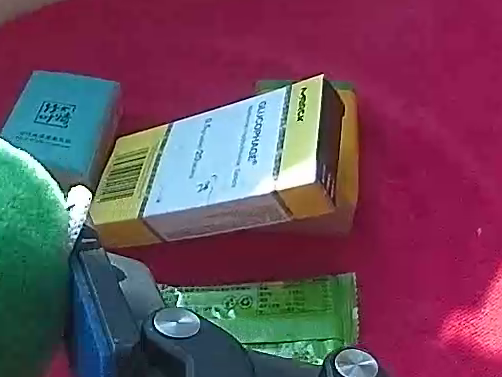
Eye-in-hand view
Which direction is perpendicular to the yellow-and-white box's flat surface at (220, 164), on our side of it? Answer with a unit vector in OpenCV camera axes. [-0.47, -0.57, -0.67]
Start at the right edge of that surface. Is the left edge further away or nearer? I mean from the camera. further away
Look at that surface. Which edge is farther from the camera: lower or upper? the upper edge
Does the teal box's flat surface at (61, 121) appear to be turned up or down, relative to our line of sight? up
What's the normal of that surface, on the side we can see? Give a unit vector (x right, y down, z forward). [0.15, -0.68, -0.72]
